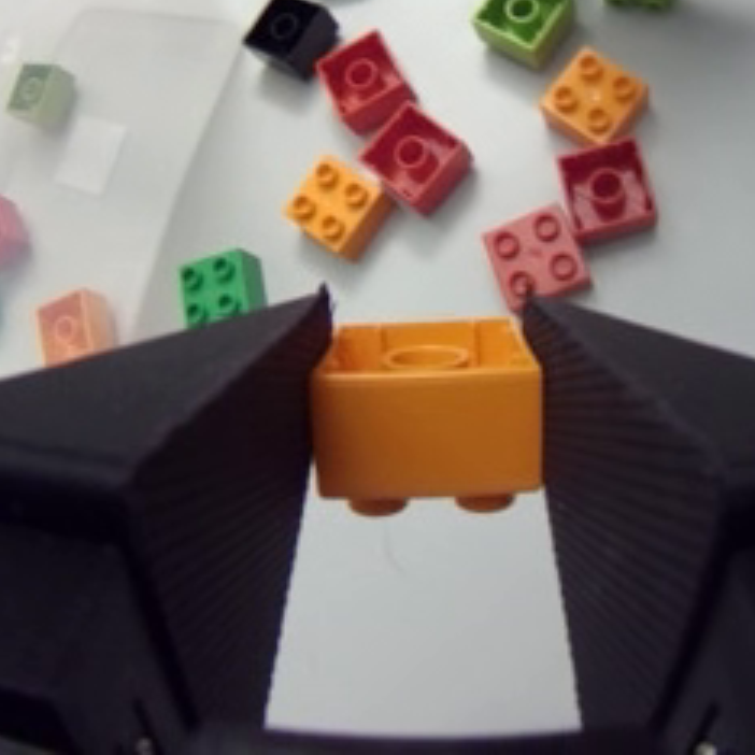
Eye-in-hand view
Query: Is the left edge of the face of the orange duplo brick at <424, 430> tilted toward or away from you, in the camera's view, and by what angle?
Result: 0°
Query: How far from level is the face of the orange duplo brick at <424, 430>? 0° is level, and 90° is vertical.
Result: 26°
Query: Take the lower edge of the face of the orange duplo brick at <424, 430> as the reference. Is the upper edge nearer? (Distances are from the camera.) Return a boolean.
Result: True
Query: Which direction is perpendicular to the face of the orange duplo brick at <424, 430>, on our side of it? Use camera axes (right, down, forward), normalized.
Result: [-0.07, 0.30, -0.95]
